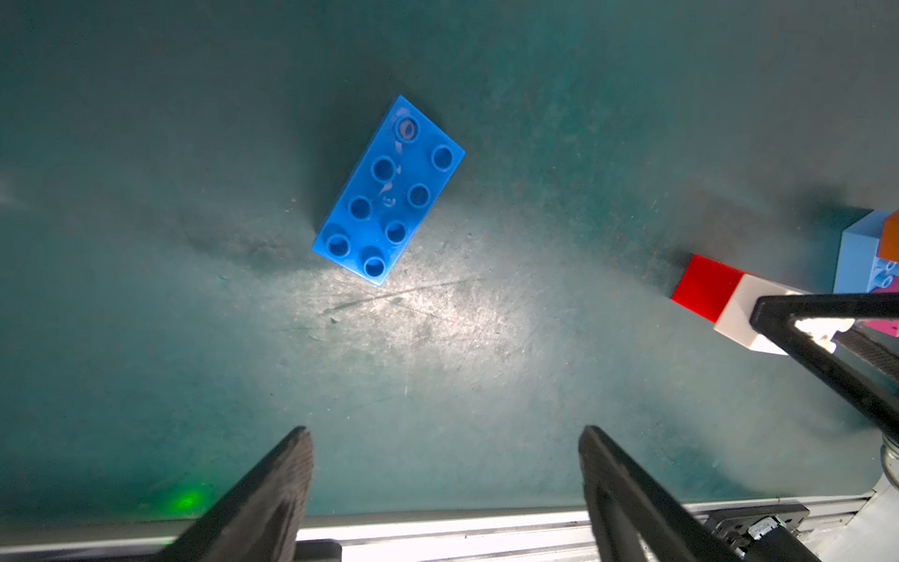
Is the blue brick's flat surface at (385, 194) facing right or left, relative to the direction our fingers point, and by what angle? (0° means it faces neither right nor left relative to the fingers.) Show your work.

Normal (right, down, forward): x=0.28, y=0.38, z=-0.88
Fingers: x=-0.01, y=-0.47, z=0.88
Result: right by 16°

